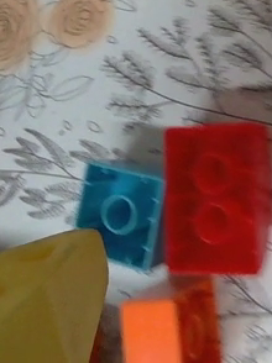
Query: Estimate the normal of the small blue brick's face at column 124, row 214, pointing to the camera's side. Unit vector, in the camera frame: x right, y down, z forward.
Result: (-0.49, -0.05, -0.87)
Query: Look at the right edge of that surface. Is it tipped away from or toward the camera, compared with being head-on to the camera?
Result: Toward
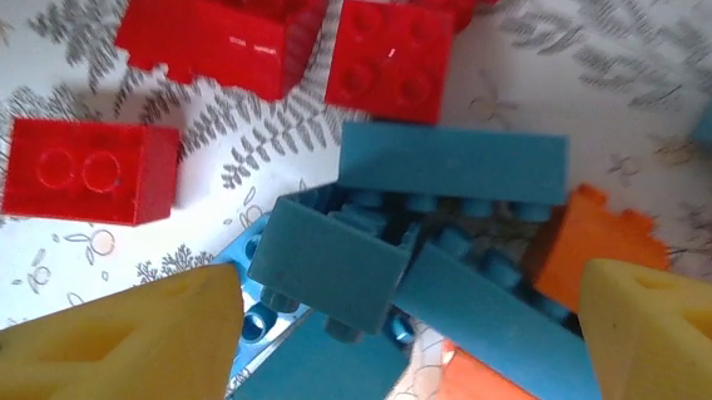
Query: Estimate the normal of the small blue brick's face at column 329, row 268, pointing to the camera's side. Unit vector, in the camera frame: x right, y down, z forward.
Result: (-0.18, 0.07, -0.98)
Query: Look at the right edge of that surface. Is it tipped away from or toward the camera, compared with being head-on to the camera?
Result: Toward
